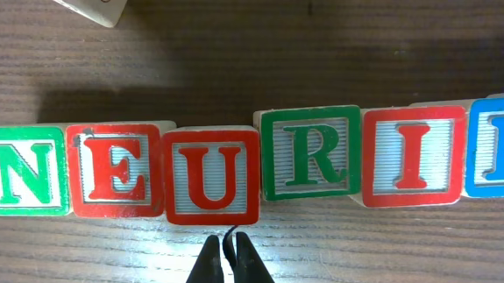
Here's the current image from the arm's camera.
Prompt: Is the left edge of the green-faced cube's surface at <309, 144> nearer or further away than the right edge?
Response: Nearer.

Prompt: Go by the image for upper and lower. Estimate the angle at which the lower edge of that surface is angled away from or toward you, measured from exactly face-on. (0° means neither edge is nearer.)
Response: 6 deg away.

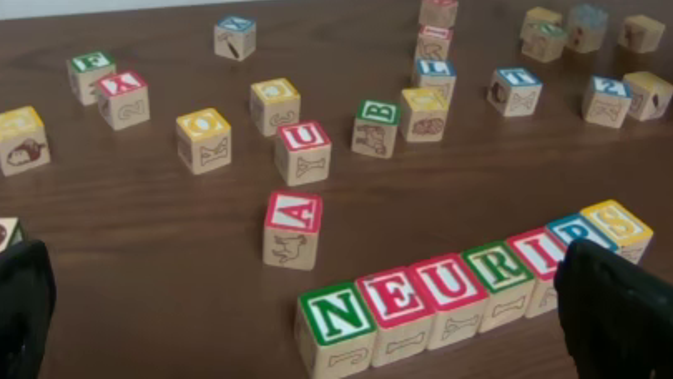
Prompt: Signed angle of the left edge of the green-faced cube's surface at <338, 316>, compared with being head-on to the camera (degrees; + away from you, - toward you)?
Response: -6

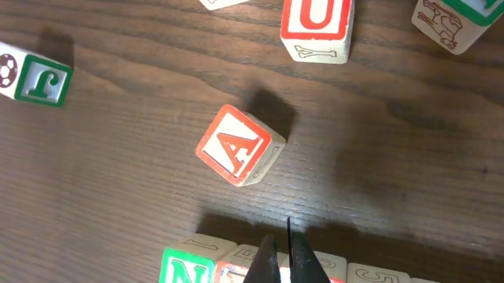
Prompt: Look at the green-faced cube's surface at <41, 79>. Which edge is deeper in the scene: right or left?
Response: Right.

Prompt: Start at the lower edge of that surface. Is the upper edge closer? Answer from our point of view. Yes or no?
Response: Yes.

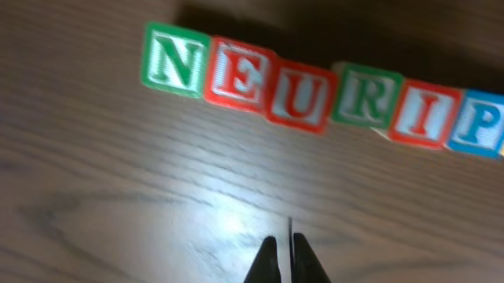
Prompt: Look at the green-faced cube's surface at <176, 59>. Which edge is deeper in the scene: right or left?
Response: Left.

